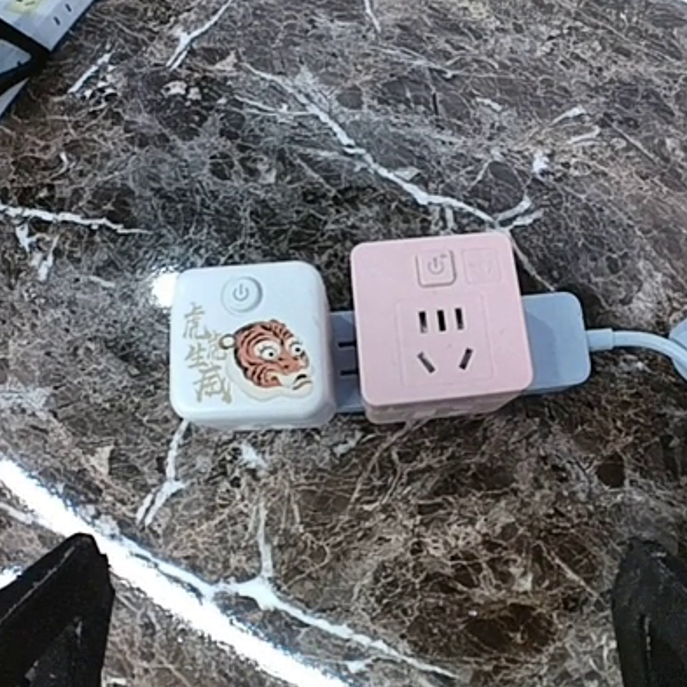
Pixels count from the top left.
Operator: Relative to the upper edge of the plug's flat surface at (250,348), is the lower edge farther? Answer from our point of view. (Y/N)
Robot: N
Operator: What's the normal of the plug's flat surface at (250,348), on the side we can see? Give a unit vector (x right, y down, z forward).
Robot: x=-0.04, y=-0.21, z=-0.98
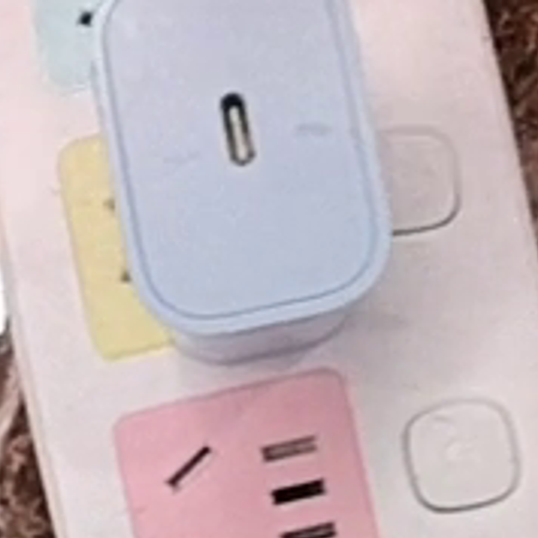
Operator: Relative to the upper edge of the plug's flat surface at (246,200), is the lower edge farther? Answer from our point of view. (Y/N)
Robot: N
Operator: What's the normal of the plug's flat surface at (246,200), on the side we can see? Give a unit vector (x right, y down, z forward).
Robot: x=0.01, y=-0.18, z=-0.98
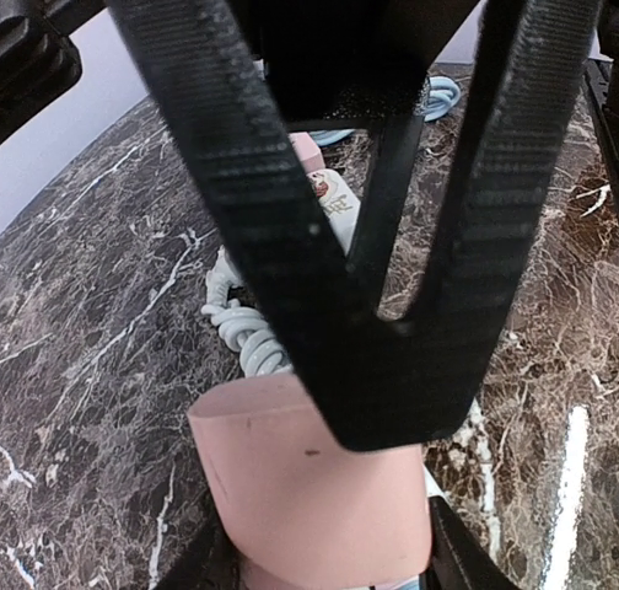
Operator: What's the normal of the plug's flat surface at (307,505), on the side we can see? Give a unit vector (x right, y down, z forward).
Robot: x=-0.07, y=0.08, z=-0.99
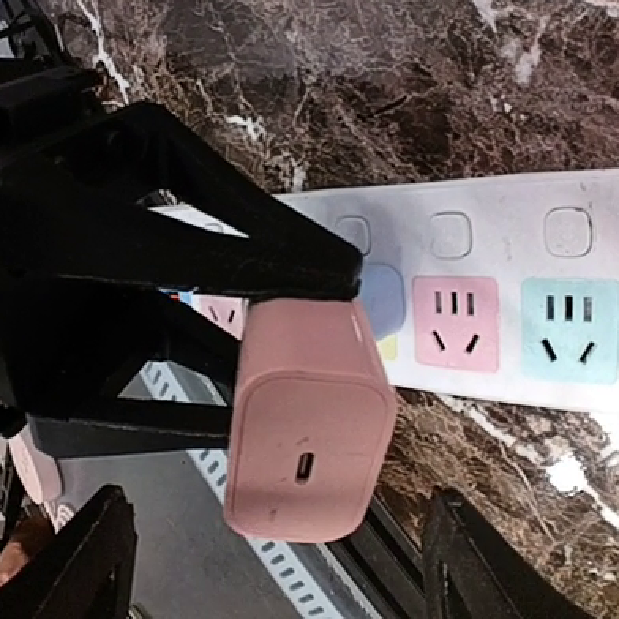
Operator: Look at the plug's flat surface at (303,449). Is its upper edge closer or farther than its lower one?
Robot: closer
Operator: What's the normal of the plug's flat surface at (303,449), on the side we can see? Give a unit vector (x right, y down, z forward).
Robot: x=0.03, y=0.43, z=-0.90
